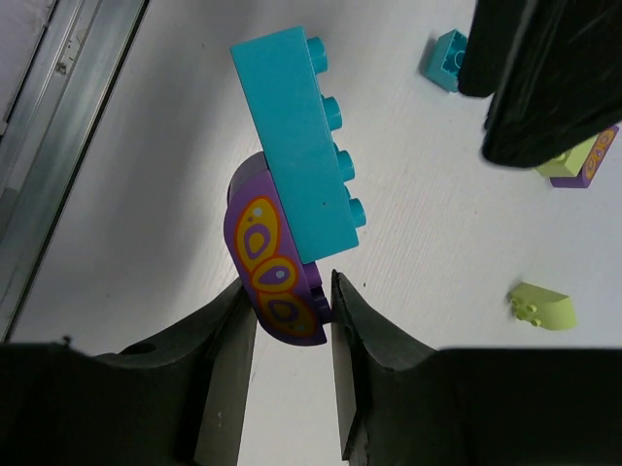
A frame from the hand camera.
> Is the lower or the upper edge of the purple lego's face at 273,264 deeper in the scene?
Lower.
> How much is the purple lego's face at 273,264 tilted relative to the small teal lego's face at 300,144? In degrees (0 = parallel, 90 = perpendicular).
2°.
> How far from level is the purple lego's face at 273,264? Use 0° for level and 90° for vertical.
20°.
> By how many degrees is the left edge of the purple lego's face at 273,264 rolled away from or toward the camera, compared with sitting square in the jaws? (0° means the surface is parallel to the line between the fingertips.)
Toward by 5°.
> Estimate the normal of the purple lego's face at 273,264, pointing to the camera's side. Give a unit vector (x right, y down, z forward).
[0.09, 0.36, -0.93]
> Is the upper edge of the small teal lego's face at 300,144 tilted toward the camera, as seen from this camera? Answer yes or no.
Yes.
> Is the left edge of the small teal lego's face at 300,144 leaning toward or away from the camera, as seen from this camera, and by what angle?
Toward by 6°.
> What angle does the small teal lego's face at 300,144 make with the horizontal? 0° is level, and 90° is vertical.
18°.
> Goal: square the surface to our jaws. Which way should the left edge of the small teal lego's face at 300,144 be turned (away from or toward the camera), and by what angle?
Turn it away from the camera by 7°.
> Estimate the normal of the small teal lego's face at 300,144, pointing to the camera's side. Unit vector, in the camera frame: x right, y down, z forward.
[0.12, 0.36, -0.92]
